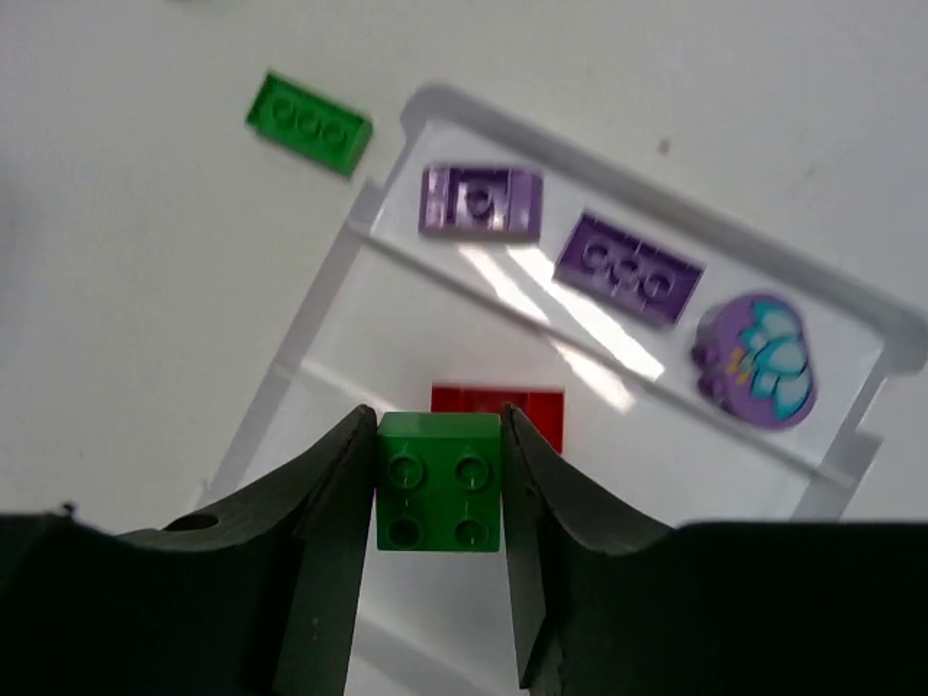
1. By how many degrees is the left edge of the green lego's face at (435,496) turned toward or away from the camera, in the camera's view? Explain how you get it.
Normal (right, down, forward): x=-0.01, y=0.19, z=-0.98
Result: 3° away from the camera.
